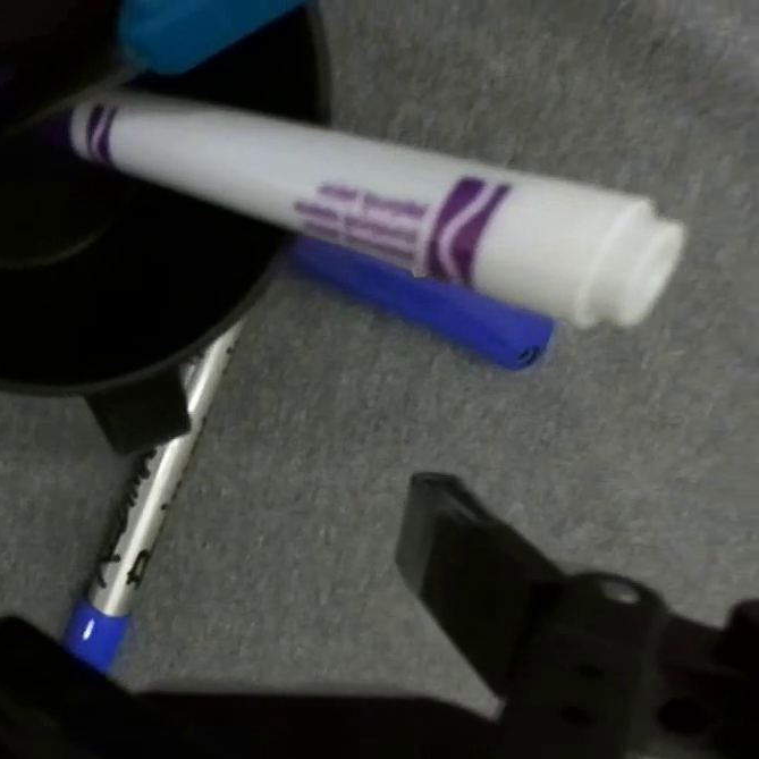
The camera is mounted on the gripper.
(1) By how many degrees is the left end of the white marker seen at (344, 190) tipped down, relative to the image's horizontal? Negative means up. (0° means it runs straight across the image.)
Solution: -17
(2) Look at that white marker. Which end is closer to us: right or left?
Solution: the right end
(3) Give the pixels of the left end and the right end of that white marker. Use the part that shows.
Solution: (73, 108) and (665, 287)
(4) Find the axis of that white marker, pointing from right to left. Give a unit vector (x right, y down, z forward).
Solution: [-0.83, -0.42, 0.37]
